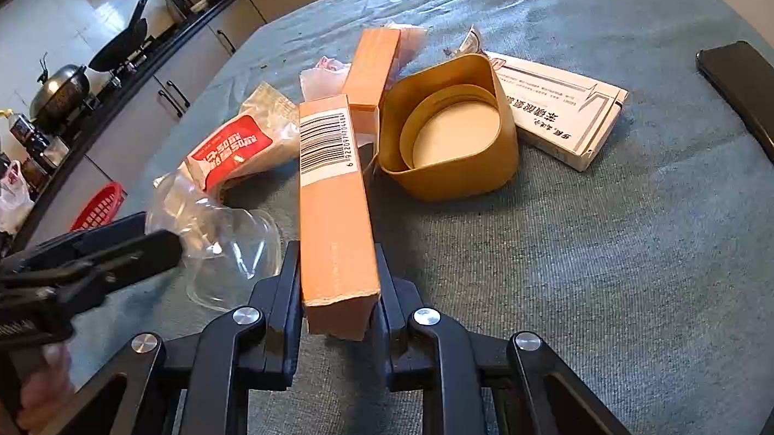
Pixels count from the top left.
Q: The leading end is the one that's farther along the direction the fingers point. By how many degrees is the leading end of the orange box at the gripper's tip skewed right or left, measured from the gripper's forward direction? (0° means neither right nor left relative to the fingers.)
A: left by 3 degrees
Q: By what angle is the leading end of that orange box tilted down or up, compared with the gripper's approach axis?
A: up by 29 degrees
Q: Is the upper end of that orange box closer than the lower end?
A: no
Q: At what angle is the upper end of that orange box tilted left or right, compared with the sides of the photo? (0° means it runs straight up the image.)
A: left by 4 degrees
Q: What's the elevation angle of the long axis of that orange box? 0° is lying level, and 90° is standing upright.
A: 3 degrees
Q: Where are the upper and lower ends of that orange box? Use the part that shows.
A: (x=325, y=95) and (x=342, y=341)
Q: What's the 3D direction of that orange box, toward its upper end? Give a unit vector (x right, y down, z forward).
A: x=-0.16, y=-0.79, z=0.59
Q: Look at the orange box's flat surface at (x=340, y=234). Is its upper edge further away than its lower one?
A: yes
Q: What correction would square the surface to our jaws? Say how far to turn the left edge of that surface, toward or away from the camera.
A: turn it toward the camera by 12 degrees
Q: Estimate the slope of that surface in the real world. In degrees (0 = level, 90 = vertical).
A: 16 degrees
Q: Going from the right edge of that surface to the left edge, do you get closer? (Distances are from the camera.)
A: no
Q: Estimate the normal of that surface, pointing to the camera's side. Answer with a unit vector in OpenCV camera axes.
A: x=-0.08, y=-0.60, z=-0.80
